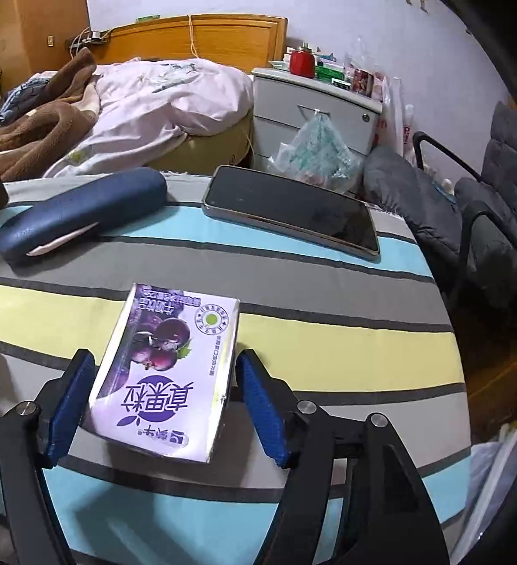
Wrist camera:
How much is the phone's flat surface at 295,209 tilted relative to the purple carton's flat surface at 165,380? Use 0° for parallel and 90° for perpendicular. 3°
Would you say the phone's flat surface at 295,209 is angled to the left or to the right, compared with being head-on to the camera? right
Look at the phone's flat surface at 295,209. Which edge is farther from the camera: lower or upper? upper
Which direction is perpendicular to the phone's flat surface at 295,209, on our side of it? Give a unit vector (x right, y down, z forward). [0.20, -0.56, -0.80]
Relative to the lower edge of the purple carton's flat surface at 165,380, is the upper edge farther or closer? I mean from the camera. farther
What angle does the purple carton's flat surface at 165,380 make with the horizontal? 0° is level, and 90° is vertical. 3°
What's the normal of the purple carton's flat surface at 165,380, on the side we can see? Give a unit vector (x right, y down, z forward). [0.23, -0.59, -0.78]
